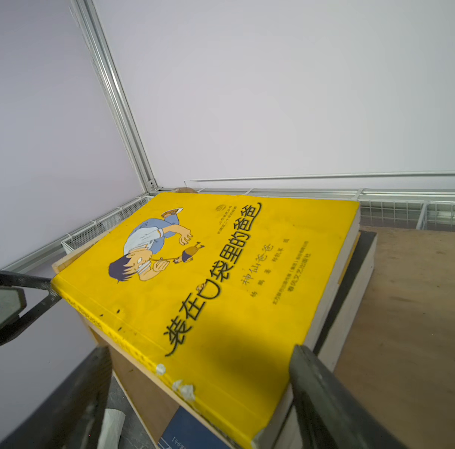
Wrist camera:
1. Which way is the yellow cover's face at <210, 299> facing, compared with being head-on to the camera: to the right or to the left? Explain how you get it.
Normal (right, down, forward): x=-0.26, y=-0.79, z=-0.55
Result: Left
